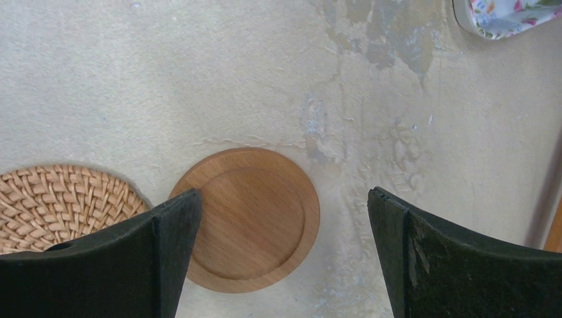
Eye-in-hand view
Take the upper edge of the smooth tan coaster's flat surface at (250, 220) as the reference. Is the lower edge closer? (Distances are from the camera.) no
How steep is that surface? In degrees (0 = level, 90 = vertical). 2 deg
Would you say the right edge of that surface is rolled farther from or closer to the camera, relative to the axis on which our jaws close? farther from the camera
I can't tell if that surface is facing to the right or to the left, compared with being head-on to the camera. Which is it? to the right
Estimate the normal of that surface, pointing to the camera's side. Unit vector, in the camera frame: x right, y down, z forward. [0.27, 0.21, -0.94]
